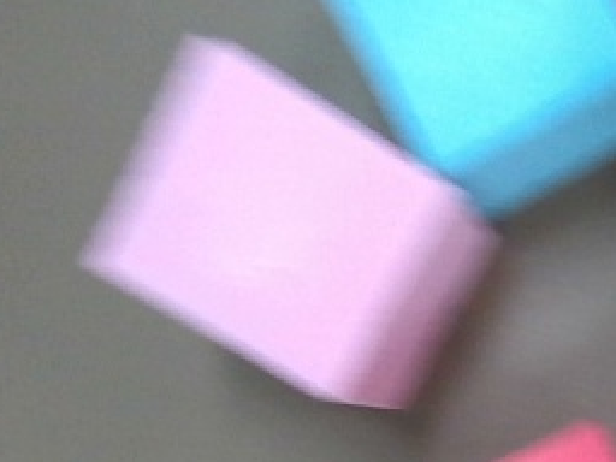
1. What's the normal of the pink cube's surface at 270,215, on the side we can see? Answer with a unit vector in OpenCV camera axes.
[-0.32, -0.17, -0.93]
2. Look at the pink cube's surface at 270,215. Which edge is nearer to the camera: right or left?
right
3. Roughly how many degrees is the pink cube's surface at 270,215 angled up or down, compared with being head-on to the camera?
11 degrees up
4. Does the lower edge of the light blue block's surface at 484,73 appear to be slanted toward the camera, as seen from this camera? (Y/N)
Y
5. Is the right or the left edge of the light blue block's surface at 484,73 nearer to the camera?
right
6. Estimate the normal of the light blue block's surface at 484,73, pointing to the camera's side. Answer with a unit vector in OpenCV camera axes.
[-0.33, -0.14, -0.93]
